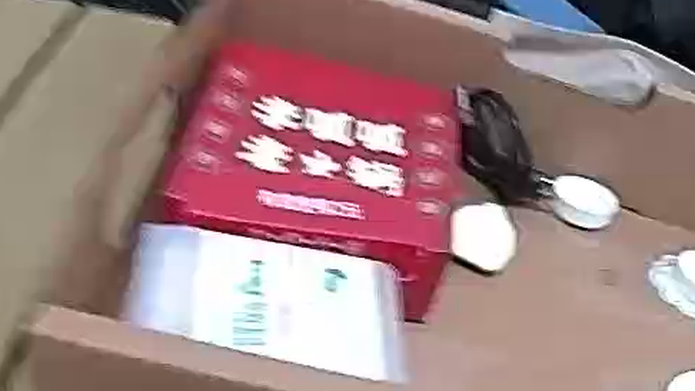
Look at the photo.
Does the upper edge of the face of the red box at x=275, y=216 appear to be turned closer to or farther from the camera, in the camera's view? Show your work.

Normal (right, down, forward): x=0.23, y=-0.77, z=-0.60
Result: Farther.

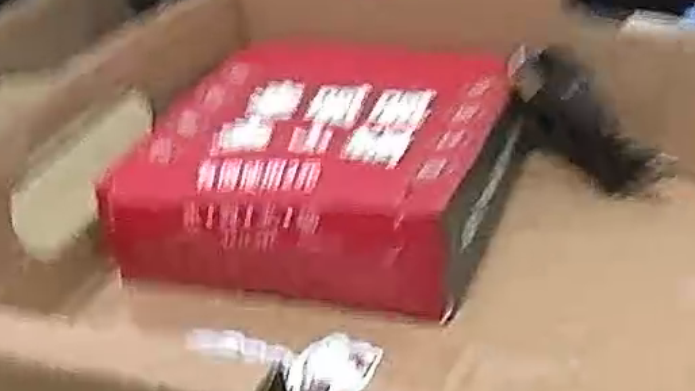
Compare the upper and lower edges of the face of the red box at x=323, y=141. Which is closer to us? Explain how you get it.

Normal (right, down, forward): x=-0.09, y=-0.86, z=-0.51
Result: Lower.

